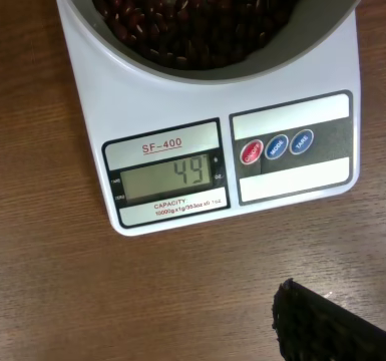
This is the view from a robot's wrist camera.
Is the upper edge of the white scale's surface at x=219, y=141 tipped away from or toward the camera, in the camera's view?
Toward.

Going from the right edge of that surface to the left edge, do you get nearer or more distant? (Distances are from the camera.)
Nearer.

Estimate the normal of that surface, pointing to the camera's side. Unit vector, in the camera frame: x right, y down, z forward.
x=0.18, y=0.28, z=-0.94

